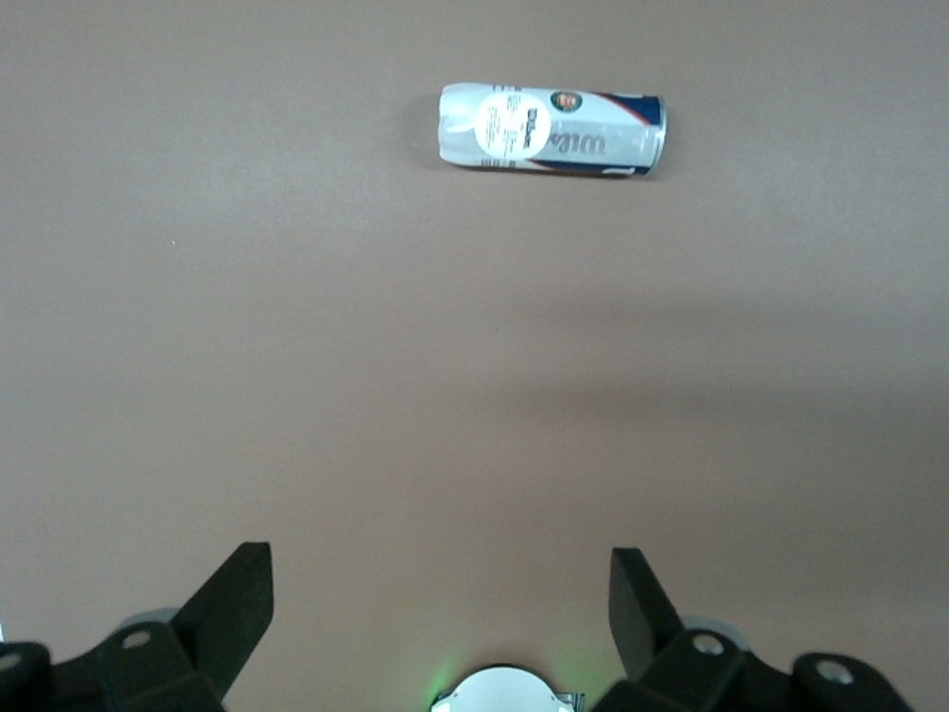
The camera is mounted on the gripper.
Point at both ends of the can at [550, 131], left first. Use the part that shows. [438, 122] and [664, 139]
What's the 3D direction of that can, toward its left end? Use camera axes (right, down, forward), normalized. [-1.00, -0.07, 0.00]
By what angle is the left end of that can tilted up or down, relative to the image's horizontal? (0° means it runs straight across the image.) up by 4 degrees
